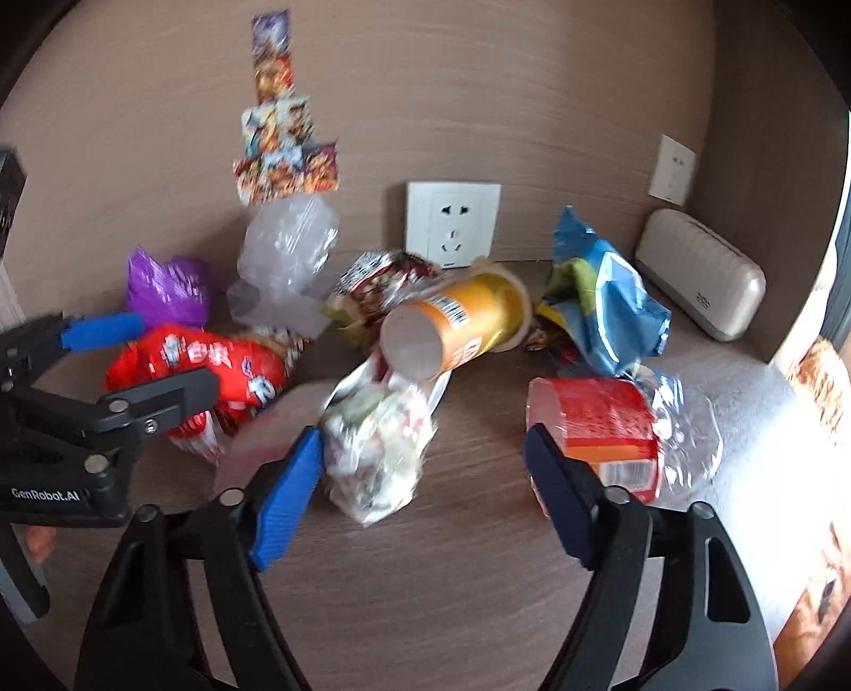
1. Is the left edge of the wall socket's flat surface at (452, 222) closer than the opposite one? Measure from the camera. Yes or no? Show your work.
Normal (right, down, forward): x=0.29, y=0.64, z=-0.71
Result: Yes.
